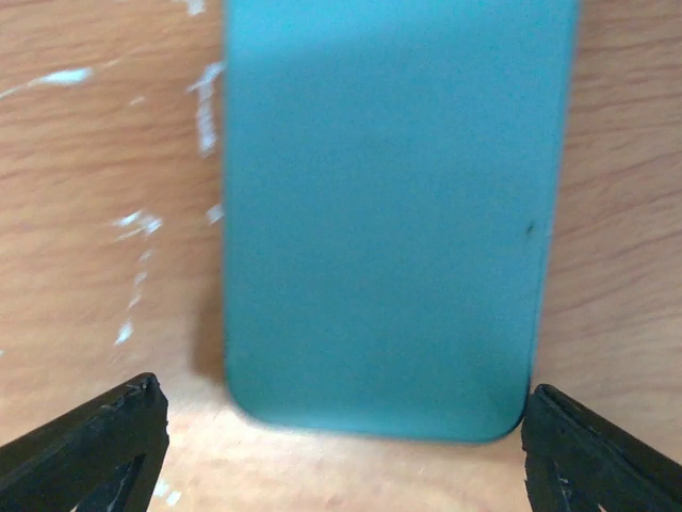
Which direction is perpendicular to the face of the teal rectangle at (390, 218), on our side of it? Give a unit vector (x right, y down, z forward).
(-0.09, 0.12, -0.99)
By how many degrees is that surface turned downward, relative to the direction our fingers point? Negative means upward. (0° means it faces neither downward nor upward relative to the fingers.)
-21
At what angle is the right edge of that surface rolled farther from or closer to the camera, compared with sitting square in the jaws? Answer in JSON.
{"direction": "closer", "degrees": 4}
